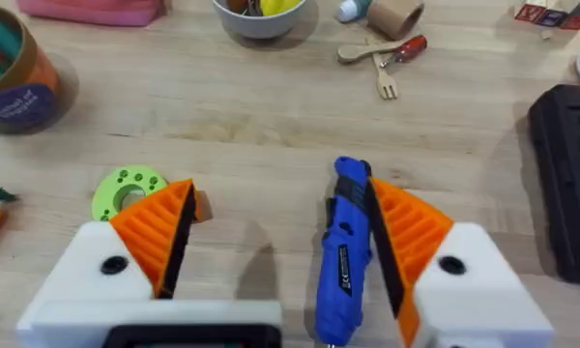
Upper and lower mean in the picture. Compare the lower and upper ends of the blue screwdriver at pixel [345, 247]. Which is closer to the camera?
lower
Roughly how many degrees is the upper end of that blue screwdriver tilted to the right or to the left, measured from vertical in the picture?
5° right
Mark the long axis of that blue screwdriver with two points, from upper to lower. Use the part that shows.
[353, 157] and [336, 347]
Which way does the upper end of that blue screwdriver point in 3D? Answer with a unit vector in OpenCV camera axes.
x=0.15, y=-0.89, z=0.43
